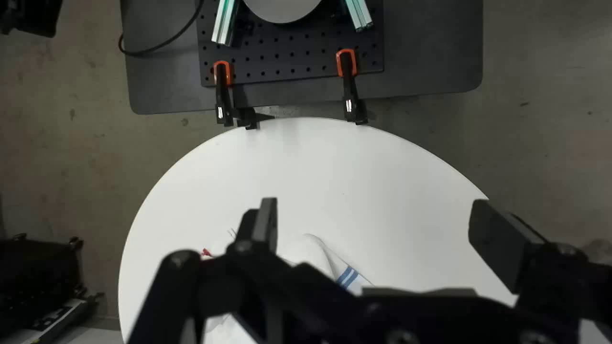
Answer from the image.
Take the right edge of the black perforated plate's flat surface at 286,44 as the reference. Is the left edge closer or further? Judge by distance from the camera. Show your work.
Normal (right, down, forward): (-0.22, 0.10, -0.97)
Result: Further.
